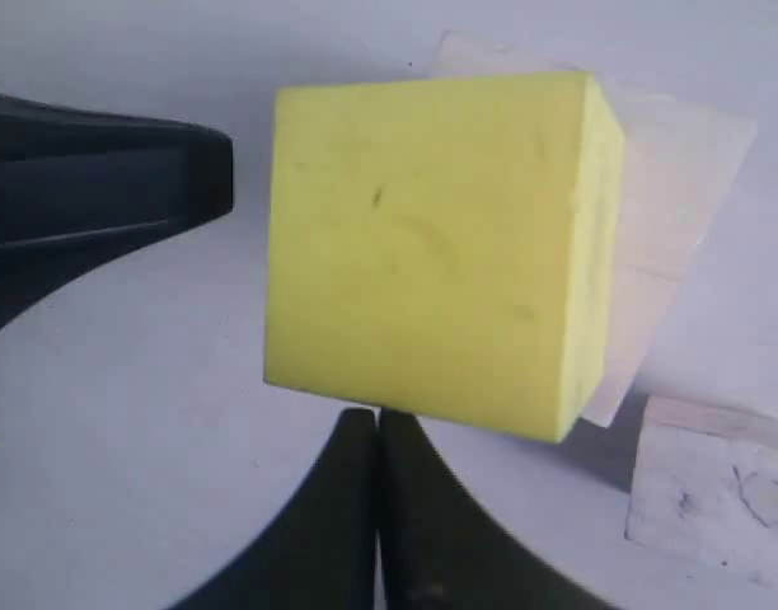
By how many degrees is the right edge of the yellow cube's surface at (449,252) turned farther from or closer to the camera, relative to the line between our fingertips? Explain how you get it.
Normal (right, down, forward): x=-0.38, y=0.07, z=-0.92
Line between the fingertips: x=1.00, y=0.02, z=0.05
Result: 25° closer.
